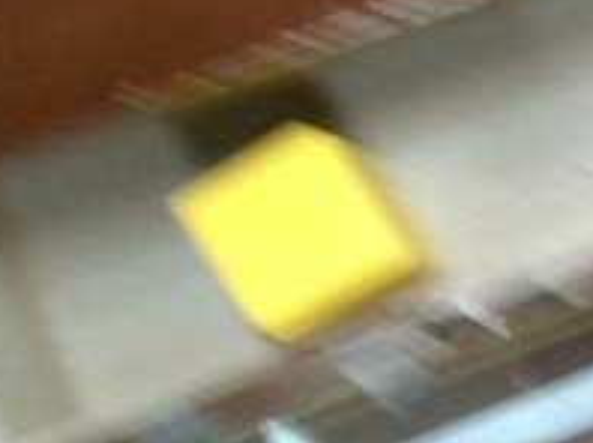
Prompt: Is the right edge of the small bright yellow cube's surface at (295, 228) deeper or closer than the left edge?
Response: Closer

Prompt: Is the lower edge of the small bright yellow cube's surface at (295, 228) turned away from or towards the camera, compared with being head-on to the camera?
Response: Towards

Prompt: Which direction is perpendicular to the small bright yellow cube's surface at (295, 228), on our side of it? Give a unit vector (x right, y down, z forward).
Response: x=-0.35, y=-0.14, z=-0.93

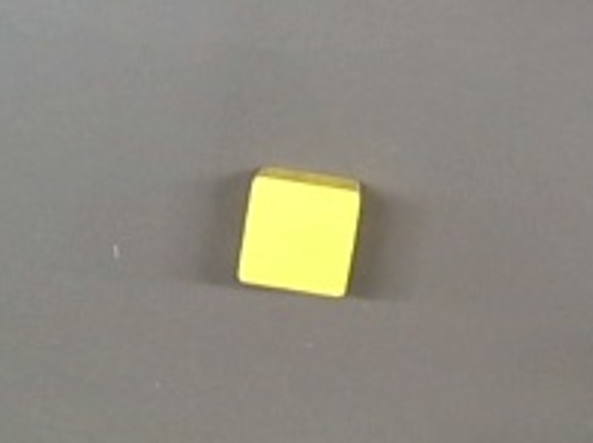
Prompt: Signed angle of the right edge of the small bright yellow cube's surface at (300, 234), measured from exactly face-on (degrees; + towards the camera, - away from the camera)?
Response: 2

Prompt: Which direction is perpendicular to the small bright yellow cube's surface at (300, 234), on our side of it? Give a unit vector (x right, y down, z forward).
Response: x=-0.04, y=0.14, z=-0.99

